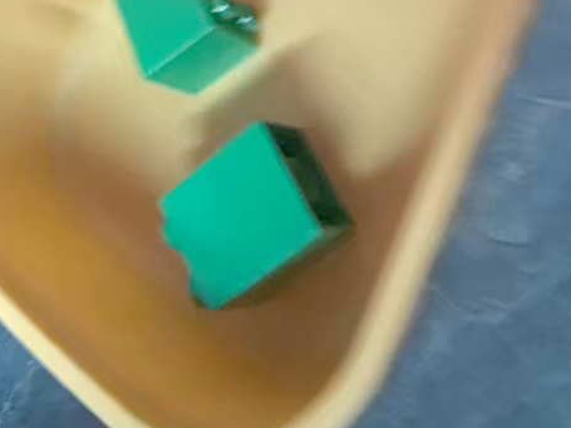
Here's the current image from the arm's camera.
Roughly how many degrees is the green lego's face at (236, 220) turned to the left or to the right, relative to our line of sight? 26 deg to the left
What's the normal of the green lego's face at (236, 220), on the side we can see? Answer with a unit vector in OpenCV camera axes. [-0.40, 0.00, -0.92]
